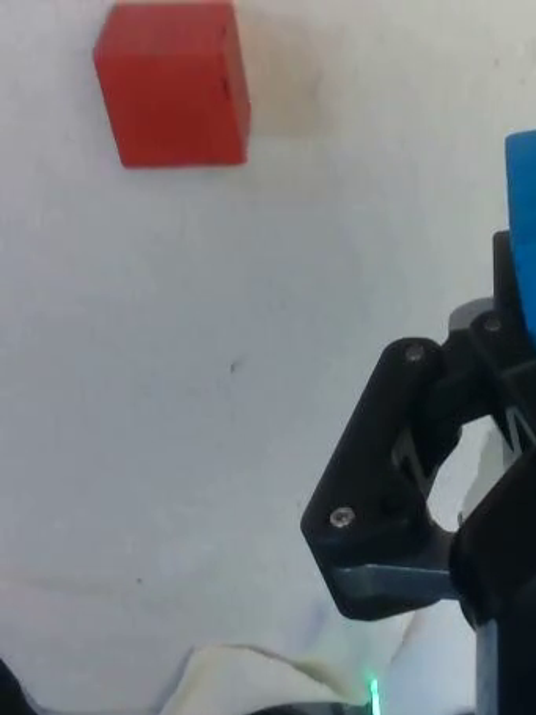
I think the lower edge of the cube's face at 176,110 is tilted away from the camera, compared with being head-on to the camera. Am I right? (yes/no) yes
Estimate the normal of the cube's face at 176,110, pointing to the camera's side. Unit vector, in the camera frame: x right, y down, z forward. x=-0.05, y=0.66, z=-0.75
